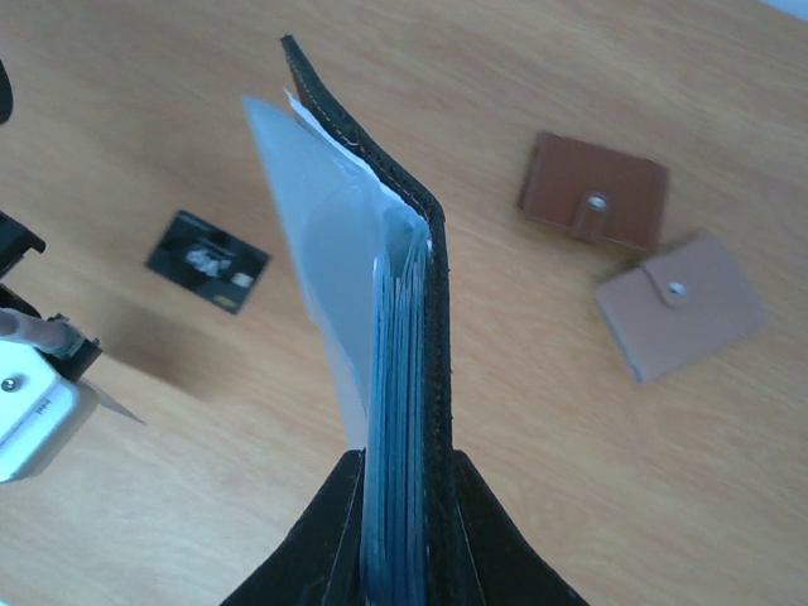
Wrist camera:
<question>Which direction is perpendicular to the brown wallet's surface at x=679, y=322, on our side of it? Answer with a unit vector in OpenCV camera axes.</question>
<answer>(-0.01, -0.20, -0.98)</answer>
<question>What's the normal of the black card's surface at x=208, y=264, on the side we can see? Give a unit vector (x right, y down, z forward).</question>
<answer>(0.02, -0.18, -0.98)</answer>
